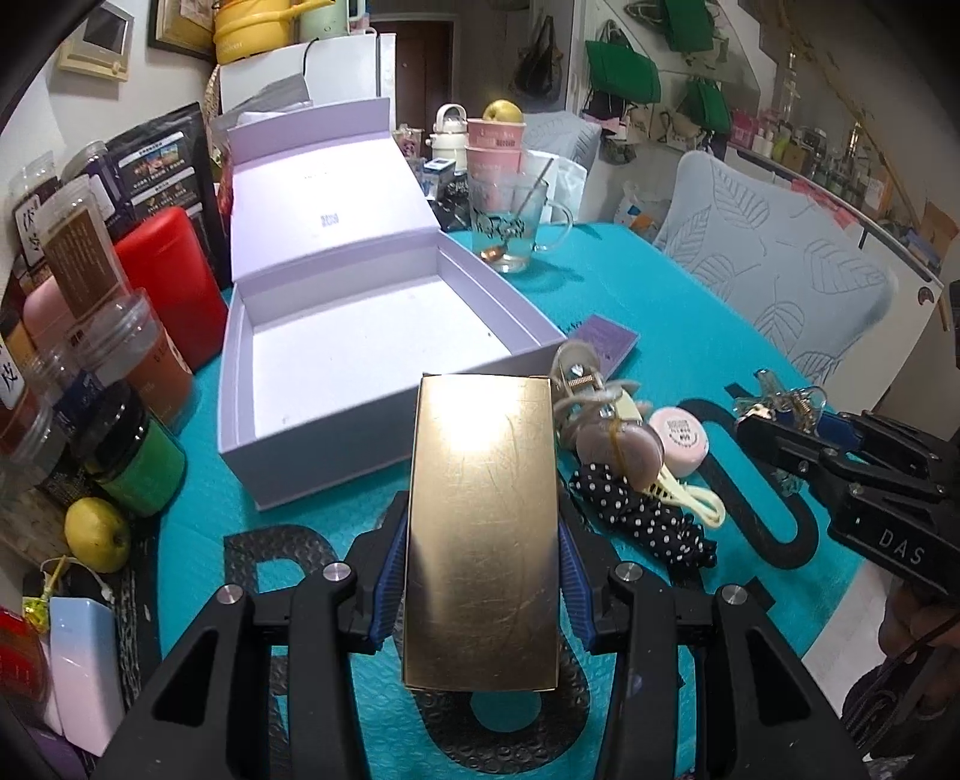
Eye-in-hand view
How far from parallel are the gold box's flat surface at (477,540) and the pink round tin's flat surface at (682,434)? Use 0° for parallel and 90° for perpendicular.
16°

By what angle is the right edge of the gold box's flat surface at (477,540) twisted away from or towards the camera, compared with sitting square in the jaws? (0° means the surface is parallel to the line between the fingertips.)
0°

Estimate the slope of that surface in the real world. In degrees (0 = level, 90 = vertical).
17°

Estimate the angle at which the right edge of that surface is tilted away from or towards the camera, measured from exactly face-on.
away from the camera by 1°

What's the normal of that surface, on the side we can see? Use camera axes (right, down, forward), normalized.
[0.02, -0.47, -0.88]

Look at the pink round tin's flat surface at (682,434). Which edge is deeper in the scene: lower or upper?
the upper edge

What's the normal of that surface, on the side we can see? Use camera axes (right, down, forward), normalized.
[0.05, -0.69, -0.72]

